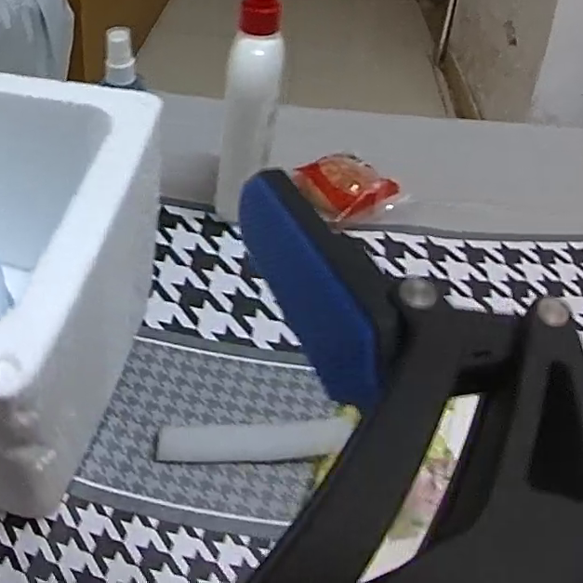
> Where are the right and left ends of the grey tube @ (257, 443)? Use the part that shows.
(357, 431) and (156, 446)
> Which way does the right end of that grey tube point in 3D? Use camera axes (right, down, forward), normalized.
x=0.98, y=-0.03, z=0.18
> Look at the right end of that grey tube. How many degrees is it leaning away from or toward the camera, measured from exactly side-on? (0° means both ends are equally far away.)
8° away
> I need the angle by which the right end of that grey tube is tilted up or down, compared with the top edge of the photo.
4° up
